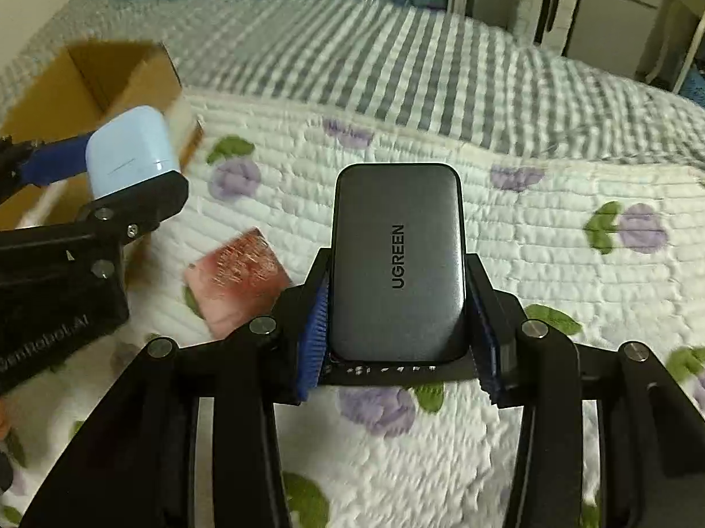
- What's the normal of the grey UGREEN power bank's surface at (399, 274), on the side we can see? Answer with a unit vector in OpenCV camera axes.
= x=-0.19, y=-0.31, z=-0.93
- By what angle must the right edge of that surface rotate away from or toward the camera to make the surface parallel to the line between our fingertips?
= turn it 5° away from the camera
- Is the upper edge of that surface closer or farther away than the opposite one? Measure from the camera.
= farther away
